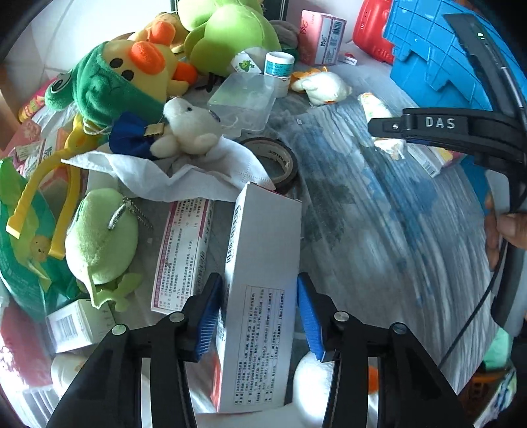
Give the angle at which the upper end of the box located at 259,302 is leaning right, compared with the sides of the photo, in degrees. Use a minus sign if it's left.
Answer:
5
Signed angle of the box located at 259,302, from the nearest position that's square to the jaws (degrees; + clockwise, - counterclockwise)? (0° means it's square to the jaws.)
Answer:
6
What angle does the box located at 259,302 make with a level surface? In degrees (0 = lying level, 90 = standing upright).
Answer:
3°
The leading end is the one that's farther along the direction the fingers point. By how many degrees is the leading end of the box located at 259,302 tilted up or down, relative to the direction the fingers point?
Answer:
54° up
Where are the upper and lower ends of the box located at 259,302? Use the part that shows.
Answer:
269,184 and 248,416
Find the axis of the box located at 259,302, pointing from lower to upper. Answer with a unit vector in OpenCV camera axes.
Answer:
(0.08, -0.91, 0.40)
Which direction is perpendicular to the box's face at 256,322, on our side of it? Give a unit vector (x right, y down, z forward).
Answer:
(0.28, -0.34, -0.90)
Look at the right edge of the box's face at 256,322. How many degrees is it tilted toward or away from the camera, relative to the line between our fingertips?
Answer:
14° away
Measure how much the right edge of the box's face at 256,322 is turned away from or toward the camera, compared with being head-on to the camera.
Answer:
14° away
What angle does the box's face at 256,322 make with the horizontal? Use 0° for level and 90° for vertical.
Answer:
12°
